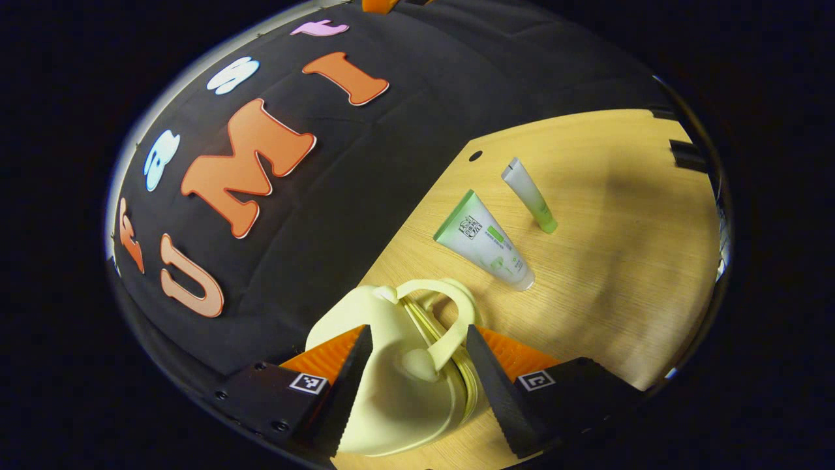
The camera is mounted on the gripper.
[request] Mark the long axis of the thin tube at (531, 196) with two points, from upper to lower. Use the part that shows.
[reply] (505, 163) and (554, 231)
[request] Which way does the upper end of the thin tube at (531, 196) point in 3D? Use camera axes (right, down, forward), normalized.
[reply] (-0.73, -0.44, -0.52)
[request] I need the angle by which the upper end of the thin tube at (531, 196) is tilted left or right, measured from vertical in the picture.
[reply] 35 deg left.
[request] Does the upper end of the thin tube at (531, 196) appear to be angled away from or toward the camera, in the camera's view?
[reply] Toward.
